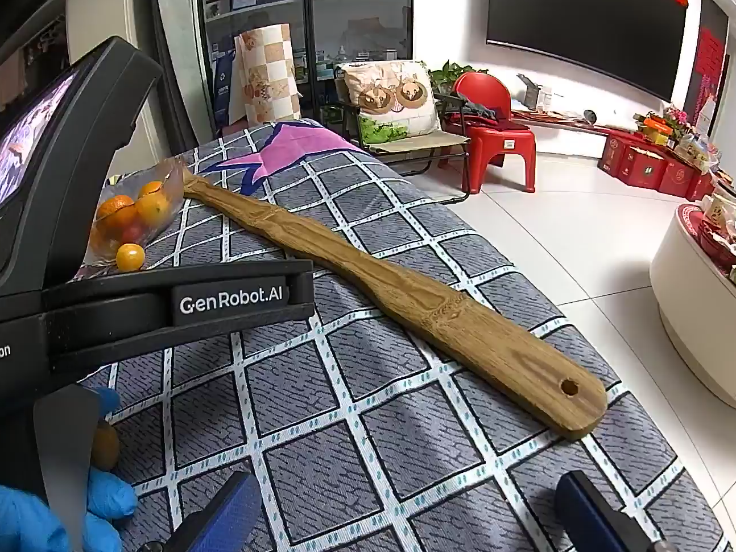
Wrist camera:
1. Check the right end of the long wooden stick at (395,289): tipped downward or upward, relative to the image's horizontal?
downward
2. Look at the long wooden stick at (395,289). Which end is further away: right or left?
the left end
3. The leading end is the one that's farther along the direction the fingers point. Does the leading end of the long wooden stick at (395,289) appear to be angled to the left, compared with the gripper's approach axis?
yes
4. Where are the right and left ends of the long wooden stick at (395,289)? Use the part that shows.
(599,420) and (181,179)
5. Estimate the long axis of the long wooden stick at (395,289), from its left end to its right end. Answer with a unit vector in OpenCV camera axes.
[0.70, 0.40, -0.59]
